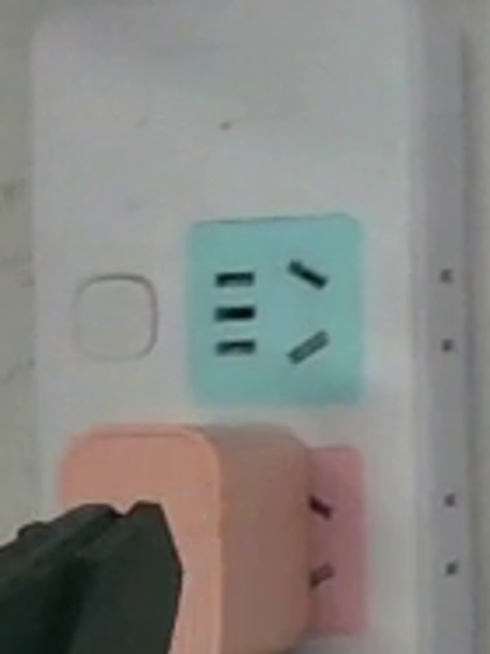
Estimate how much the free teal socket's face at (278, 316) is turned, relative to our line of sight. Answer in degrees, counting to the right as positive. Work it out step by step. Normal (right, down, forward): x=-0.40, y=-0.03, z=-0.92
Result: -22
